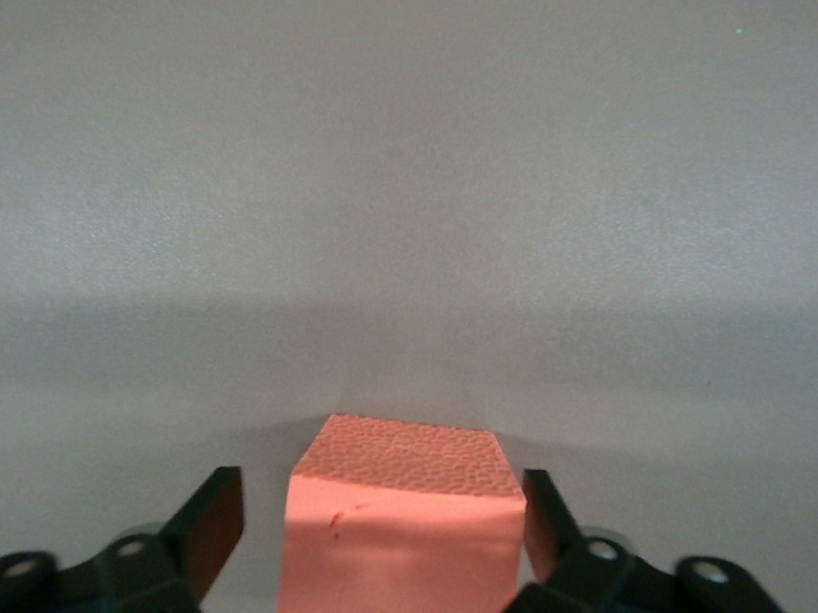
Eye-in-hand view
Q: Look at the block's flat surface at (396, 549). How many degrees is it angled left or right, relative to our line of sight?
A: 1 degree left
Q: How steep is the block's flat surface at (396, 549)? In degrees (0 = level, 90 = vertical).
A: 3 degrees
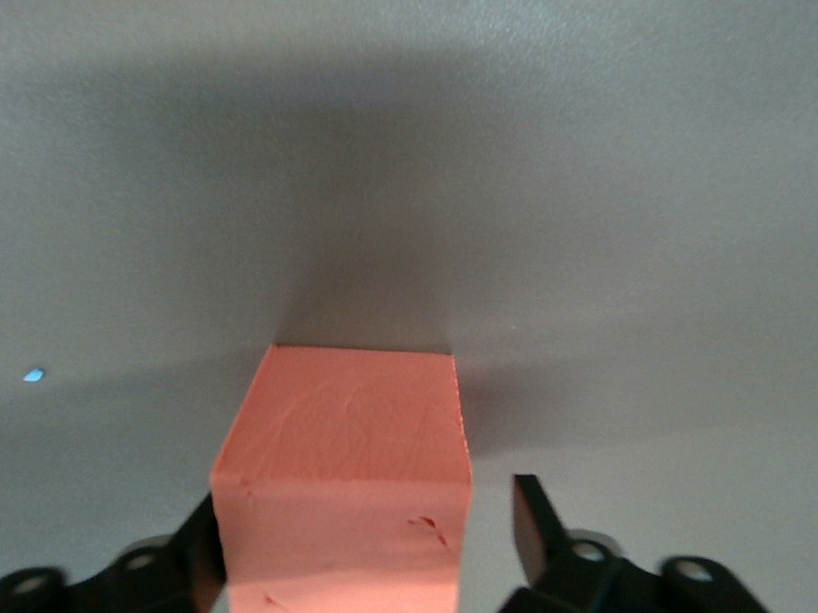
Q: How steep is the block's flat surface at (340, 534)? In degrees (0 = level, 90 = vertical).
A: 3 degrees
